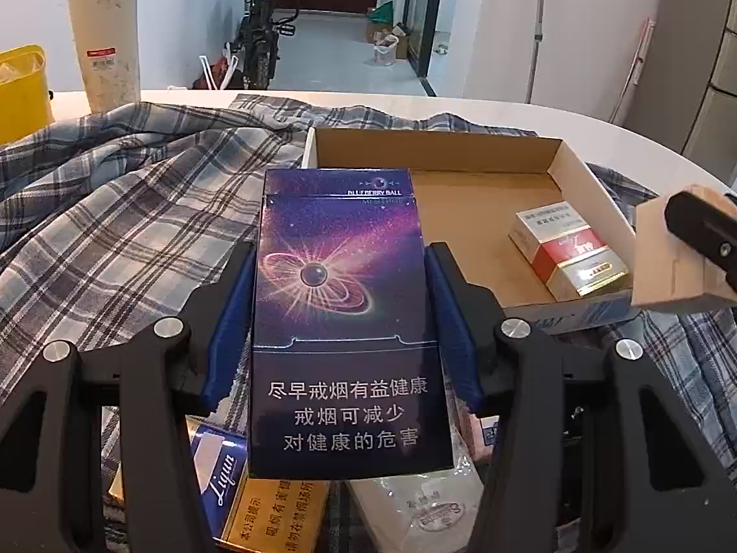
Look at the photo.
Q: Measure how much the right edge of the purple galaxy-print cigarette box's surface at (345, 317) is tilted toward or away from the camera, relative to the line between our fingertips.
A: Away from the camera by 3 degrees.
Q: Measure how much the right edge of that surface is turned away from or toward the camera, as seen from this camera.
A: Away from the camera by 4 degrees.
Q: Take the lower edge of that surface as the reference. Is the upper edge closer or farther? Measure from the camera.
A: Farther.
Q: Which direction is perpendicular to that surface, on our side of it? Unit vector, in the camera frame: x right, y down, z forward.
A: x=0.12, y=-0.45, z=-0.88
